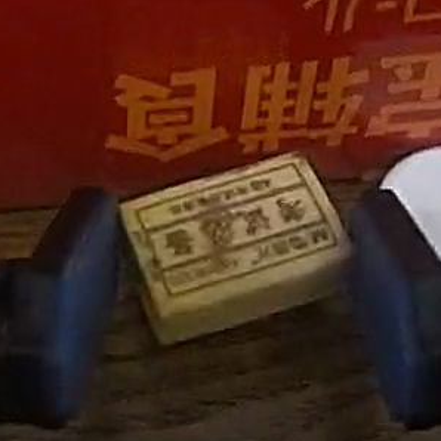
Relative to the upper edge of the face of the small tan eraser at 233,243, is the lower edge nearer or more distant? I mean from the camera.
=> nearer
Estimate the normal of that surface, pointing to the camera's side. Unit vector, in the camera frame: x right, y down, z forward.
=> x=0.00, y=-0.56, z=-0.83
